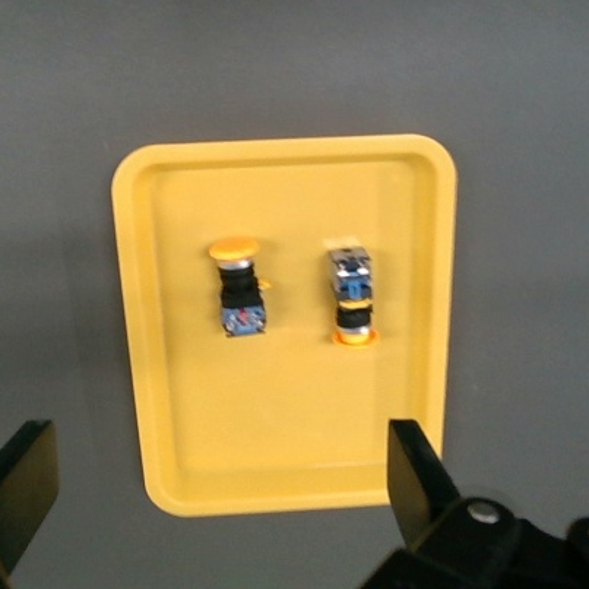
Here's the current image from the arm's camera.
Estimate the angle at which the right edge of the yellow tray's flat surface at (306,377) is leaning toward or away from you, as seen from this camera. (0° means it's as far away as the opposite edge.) away by 8 degrees
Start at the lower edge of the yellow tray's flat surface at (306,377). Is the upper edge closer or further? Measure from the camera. closer
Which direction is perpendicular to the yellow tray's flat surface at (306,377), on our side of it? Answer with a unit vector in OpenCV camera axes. x=0.11, y=0.34, z=-0.93
